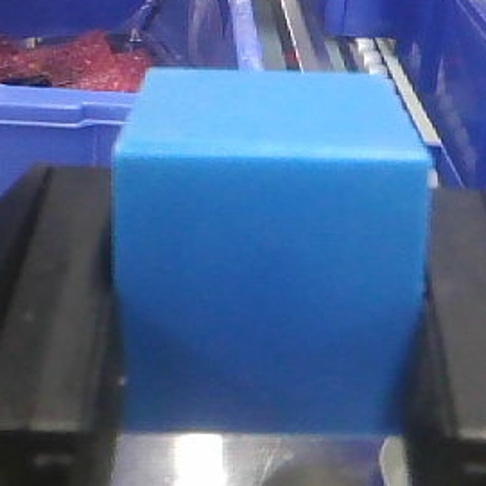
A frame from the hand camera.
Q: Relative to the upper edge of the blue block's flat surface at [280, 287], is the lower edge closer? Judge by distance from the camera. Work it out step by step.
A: Normal (right, down, forward): x=-0.03, y=0.64, z=-0.77
Result: No
